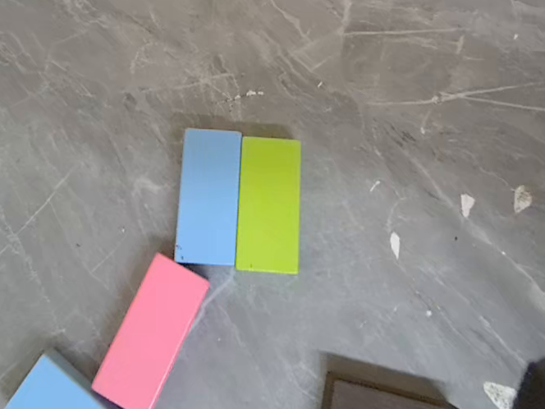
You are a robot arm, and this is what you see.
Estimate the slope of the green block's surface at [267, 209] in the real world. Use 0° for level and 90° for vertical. 1°.
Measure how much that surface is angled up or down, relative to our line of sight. 4° up.
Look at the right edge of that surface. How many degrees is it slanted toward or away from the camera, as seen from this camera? 5° away from the camera.
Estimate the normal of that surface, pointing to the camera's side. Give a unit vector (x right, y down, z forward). [0.09, -0.08, -0.99]
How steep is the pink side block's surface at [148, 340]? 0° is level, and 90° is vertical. 1°.
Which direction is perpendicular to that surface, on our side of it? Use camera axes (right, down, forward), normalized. [0.11, -0.07, -0.99]
